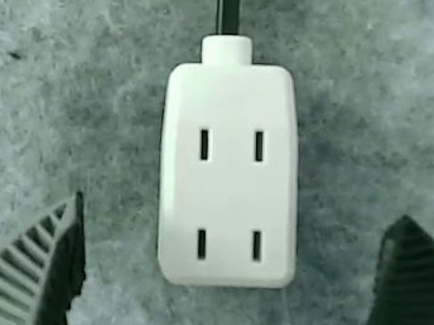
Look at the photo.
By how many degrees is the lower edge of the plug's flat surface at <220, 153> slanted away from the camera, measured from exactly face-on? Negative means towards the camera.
-7
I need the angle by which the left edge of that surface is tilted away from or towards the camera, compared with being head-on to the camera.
3 degrees towards the camera.
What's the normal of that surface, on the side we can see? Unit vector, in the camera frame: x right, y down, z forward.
[0.04, -0.11, -0.99]
